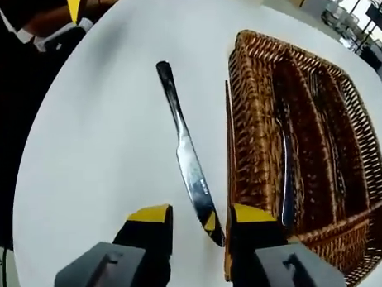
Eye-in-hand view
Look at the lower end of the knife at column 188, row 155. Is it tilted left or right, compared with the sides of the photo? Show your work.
Ends: lower column 217, row 247; upper column 162, row 61
Result: right
